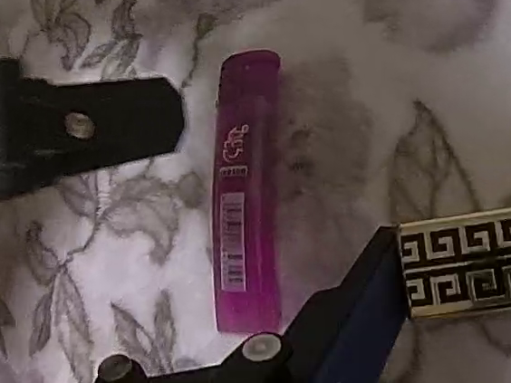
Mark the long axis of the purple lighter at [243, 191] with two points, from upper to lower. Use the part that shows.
[253, 48] and [248, 335]
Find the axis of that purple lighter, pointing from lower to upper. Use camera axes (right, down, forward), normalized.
(0.04, -0.98, 0.21)
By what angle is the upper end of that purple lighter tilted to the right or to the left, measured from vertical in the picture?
1 degree right
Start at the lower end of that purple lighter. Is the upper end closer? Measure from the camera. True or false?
False
